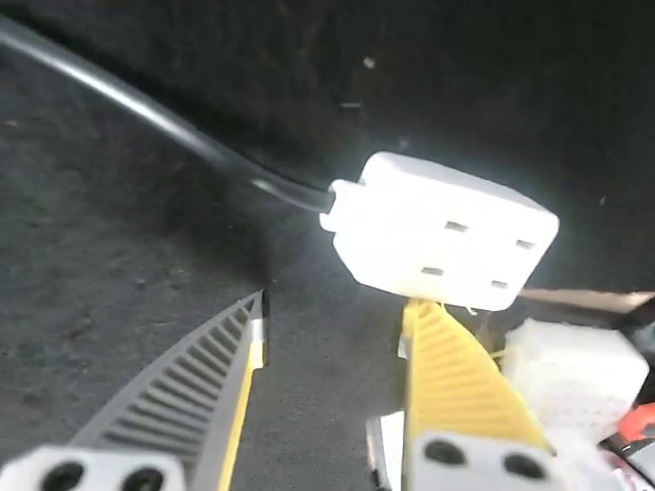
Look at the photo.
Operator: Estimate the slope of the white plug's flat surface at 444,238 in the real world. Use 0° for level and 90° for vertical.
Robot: 10 degrees
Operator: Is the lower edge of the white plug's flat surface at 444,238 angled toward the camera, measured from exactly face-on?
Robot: No
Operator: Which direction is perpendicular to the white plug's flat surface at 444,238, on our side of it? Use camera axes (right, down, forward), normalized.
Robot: [0.06, 0.54, -0.84]
